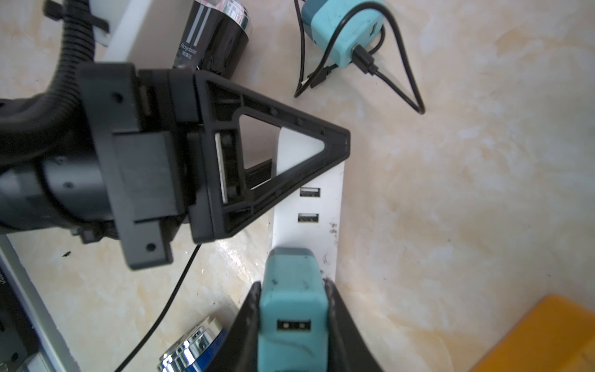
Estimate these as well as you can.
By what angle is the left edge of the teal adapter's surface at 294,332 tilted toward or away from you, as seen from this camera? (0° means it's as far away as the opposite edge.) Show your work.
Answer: Normal (right, down, forward): (0.07, 0.04, -1.00)
Result: 4° toward
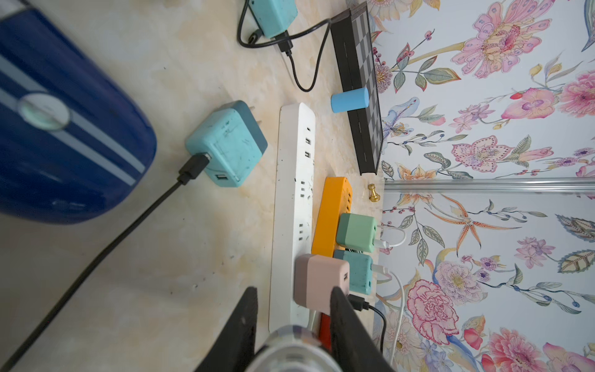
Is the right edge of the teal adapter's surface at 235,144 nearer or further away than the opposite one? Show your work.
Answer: Normal (right, down, forward): (0.85, 0.01, -0.53)
Result: Further away
